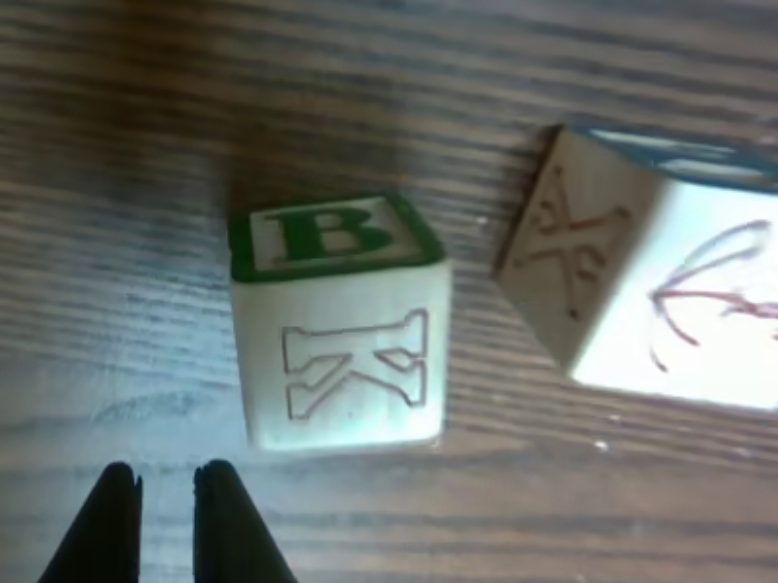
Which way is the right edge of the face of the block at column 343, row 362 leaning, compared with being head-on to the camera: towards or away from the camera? Away from the camera.
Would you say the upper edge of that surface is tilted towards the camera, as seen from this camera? Yes.
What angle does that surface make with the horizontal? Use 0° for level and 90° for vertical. 6 degrees.
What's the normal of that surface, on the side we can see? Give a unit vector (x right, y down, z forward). x=0.21, y=0.38, z=-0.90
